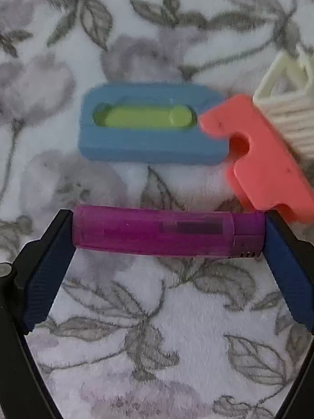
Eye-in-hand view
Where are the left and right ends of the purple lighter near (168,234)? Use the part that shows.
(72,226) and (265,234)
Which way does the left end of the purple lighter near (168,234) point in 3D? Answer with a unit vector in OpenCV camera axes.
[-1.00, -0.05, -0.01]
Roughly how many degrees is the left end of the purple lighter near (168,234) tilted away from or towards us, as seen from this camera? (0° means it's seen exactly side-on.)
4° towards.
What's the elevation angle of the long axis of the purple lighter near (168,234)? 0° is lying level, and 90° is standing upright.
0°.
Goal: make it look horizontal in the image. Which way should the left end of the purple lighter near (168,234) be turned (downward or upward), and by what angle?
Turn it 2° down.
